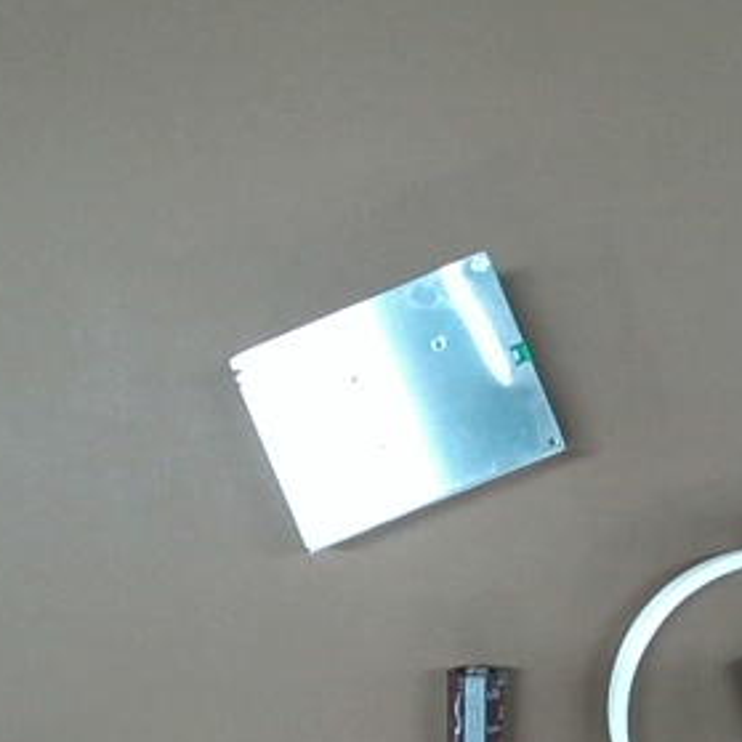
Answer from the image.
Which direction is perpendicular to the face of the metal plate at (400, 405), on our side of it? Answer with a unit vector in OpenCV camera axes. [-0.13, -0.08, -0.99]
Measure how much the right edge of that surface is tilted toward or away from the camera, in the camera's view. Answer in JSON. {"direction": "toward", "degrees": 6}
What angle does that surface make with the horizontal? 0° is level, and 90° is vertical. 1 degree
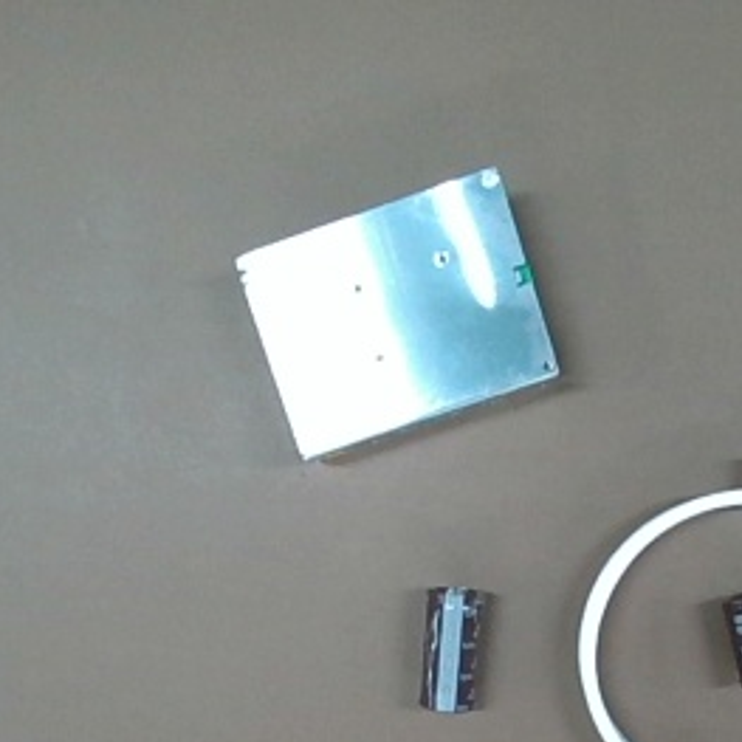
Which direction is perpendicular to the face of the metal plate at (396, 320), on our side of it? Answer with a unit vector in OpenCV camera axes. [-0.12, -0.09, -0.99]
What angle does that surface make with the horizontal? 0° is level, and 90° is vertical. 1 degree
